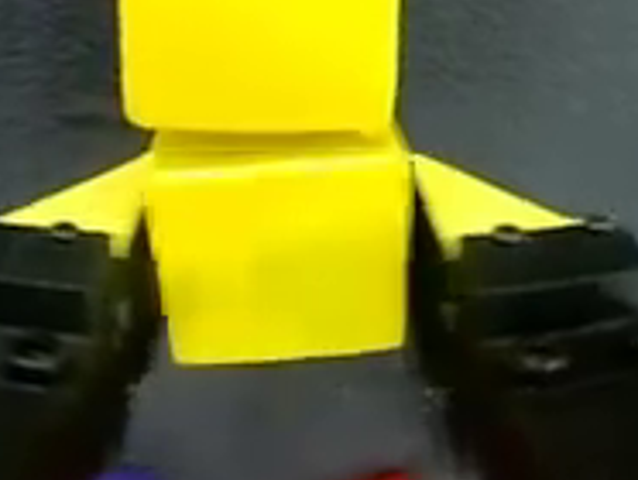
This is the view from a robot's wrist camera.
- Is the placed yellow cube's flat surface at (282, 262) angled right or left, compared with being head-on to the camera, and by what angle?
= 0 deg
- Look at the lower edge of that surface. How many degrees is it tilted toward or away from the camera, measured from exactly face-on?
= Away by 29 deg
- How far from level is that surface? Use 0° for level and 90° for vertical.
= 3 deg
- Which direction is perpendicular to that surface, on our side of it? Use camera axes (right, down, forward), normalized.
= [0.05, 0.46, -0.88]
